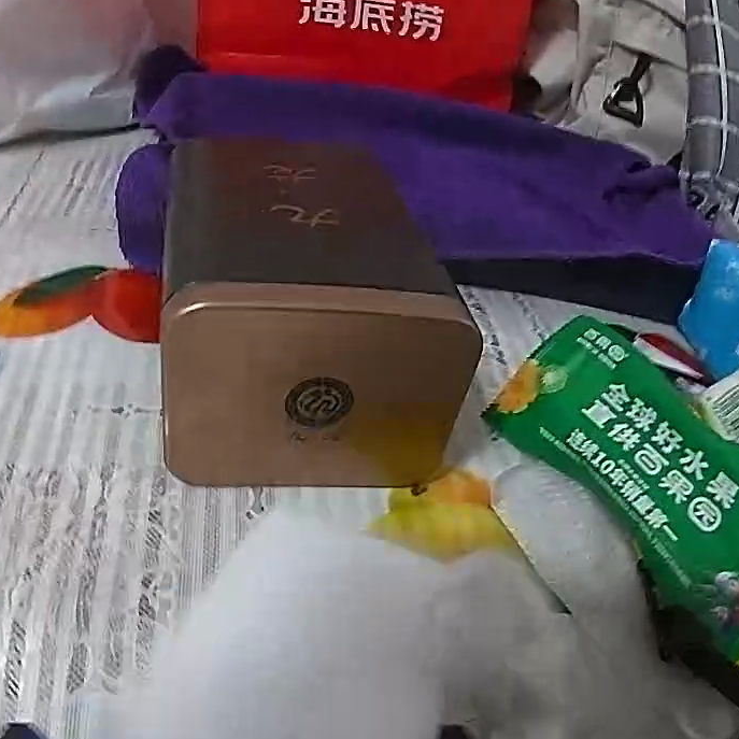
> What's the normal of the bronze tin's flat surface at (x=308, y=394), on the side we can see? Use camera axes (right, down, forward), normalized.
x=0.20, y=0.61, z=-0.77
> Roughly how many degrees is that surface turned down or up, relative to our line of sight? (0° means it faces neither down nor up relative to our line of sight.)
40° down
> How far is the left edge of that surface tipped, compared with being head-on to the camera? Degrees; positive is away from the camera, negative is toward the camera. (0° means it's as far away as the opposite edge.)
-10
